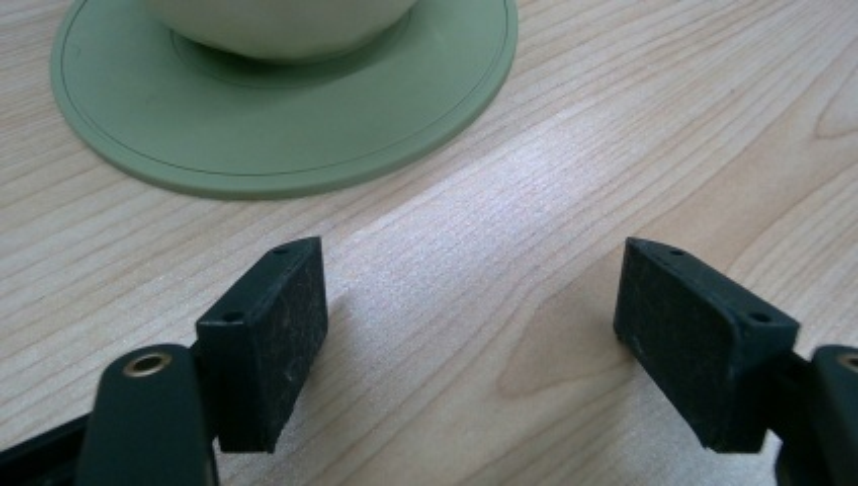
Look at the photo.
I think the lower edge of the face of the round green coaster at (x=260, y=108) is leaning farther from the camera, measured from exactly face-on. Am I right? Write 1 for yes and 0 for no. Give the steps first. Normal (right, down, forward): [0.00, -0.48, -0.88]
Result: 0
